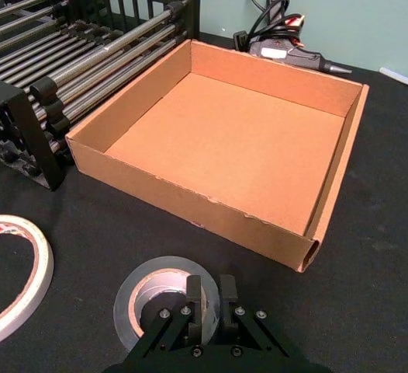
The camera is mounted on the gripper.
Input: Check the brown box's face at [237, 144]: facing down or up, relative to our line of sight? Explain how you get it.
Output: Normal (right, down, forward): (0.02, -0.66, -0.75)
Result: up
